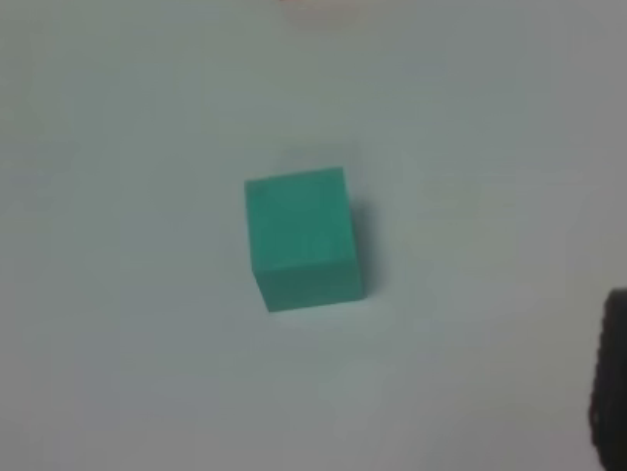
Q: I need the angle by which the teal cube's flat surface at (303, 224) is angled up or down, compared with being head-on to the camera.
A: 31° up
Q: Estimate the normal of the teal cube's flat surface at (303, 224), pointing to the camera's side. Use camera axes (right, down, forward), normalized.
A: [-0.12, -0.49, -0.86]
